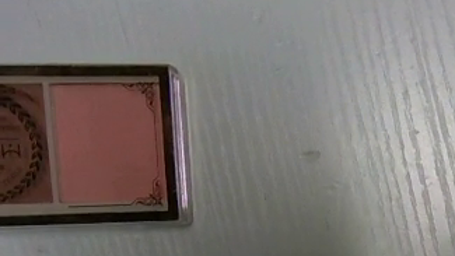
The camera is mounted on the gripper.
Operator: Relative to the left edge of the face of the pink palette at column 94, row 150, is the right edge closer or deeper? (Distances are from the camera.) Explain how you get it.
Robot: Normal (right, down, forward): (-0.22, -0.17, -0.96)
Result: Closer.
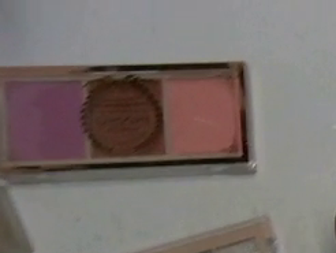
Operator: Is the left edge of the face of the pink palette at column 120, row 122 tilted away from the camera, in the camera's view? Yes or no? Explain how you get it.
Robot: Normal (right, down, forward): (-0.34, -0.39, -0.86)
Result: Yes.
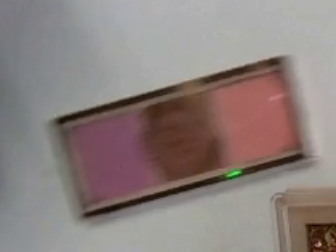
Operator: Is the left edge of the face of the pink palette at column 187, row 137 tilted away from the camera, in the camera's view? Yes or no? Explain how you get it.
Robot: Normal (right, down, forward): (-0.42, -0.21, -0.88)
Result: Yes.
